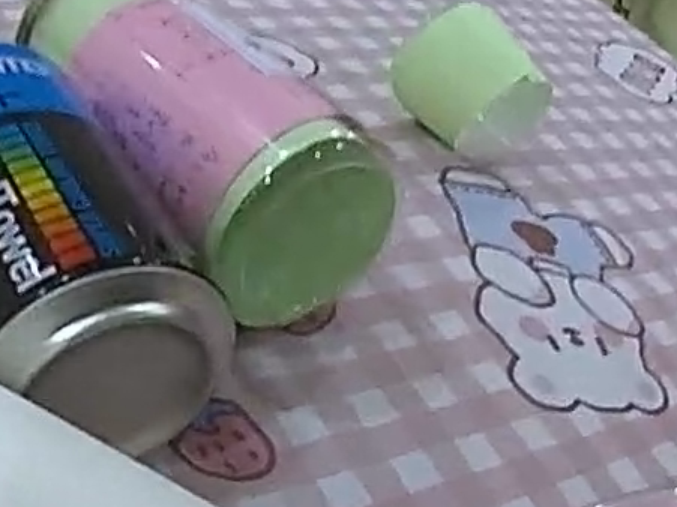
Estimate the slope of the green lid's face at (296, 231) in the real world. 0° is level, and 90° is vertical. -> 84°
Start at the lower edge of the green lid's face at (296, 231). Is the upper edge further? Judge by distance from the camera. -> No
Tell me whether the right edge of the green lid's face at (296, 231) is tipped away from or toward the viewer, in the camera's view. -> Away
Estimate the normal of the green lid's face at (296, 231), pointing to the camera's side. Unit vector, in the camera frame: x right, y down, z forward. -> (0.60, 0.53, -0.61)
